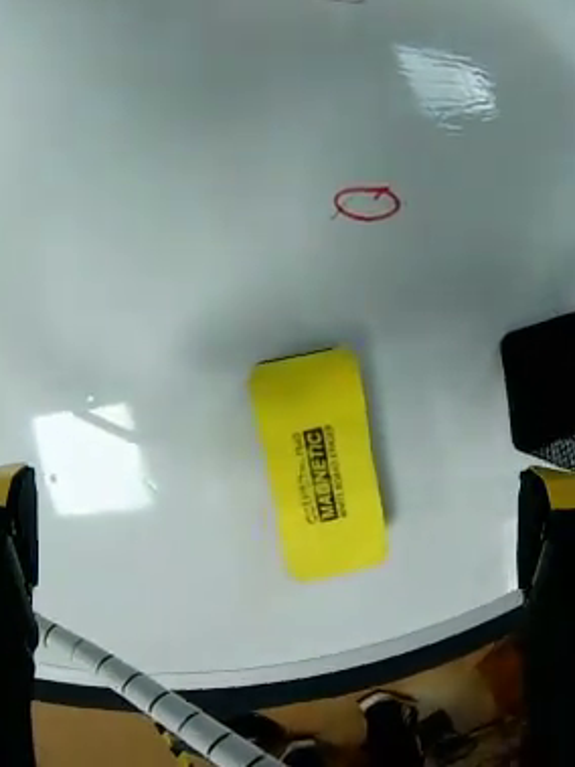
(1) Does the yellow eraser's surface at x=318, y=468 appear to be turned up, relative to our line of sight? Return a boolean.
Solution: False
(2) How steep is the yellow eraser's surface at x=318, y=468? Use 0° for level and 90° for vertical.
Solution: 3 degrees
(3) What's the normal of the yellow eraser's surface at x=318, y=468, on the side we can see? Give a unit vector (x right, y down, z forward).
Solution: (0.05, 0.08, -1.00)
